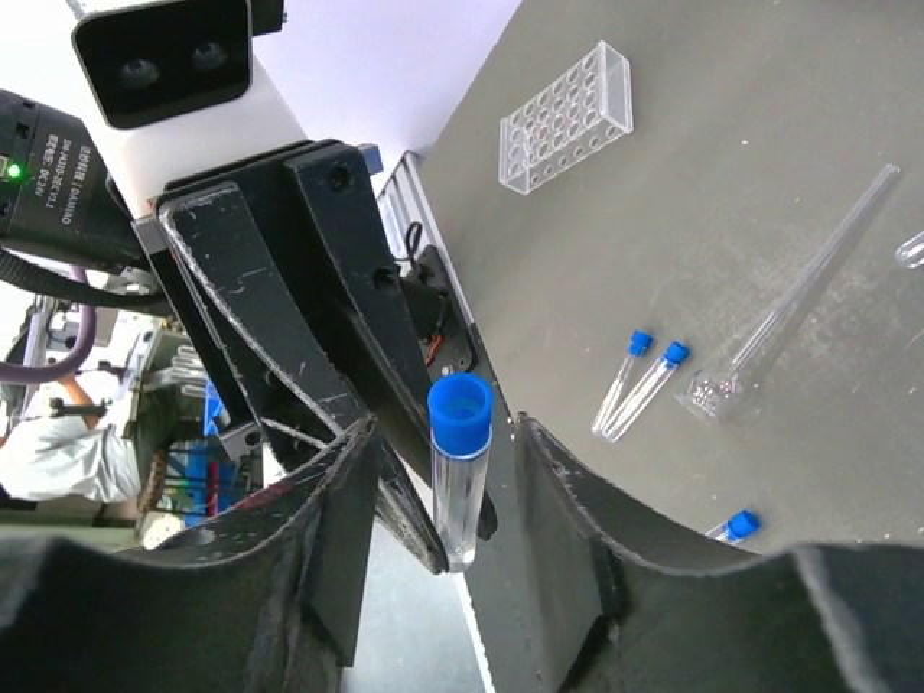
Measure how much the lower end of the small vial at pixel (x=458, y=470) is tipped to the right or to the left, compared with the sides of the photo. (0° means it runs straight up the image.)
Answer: left by 1 degree
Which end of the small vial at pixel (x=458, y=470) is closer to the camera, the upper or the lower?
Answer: upper
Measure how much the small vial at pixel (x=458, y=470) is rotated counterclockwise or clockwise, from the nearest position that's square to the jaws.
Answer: 0 degrees
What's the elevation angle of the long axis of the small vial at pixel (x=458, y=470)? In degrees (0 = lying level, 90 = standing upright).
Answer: 34 degrees
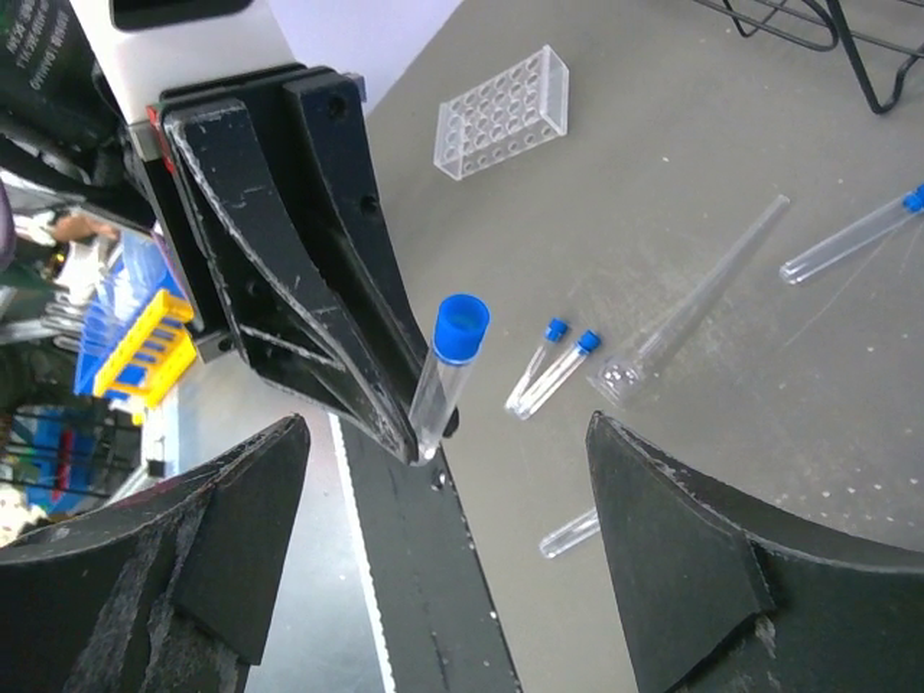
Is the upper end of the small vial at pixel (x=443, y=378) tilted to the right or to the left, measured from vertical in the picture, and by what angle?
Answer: right by 18 degrees
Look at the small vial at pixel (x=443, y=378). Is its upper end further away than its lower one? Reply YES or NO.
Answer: NO
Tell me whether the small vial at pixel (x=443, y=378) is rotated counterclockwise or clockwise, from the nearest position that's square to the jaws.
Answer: CW
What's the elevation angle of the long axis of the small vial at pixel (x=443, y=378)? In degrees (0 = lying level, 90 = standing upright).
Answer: 37 degrees
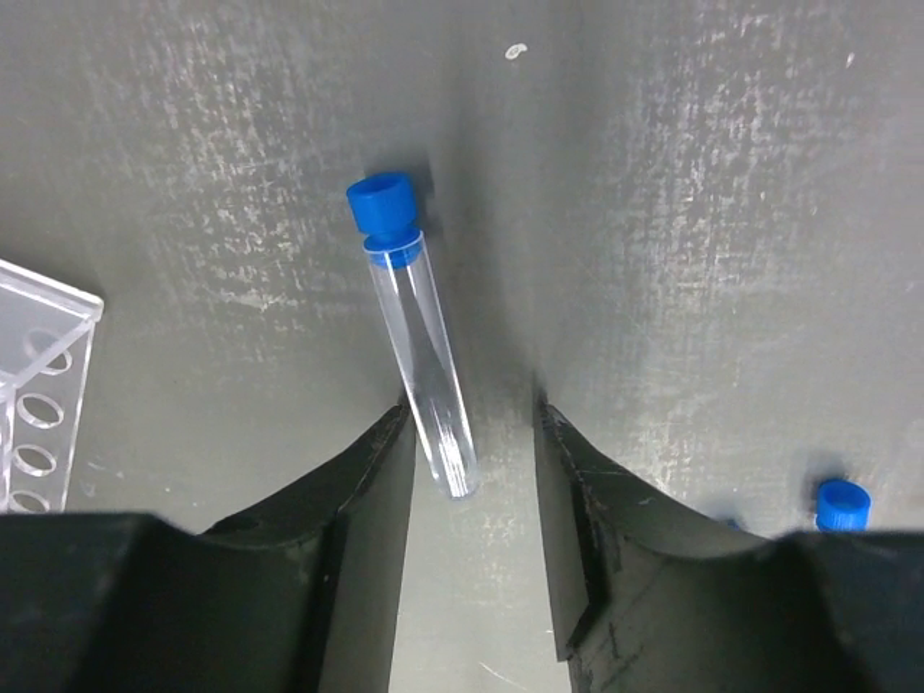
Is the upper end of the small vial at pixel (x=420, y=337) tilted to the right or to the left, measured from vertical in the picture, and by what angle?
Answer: left by 14 degrees
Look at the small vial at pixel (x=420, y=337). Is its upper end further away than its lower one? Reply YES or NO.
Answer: NO
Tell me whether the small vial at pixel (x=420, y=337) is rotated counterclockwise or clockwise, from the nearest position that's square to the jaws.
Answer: CCW
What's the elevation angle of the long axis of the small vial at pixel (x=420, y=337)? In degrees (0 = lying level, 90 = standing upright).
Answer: 4 degrees
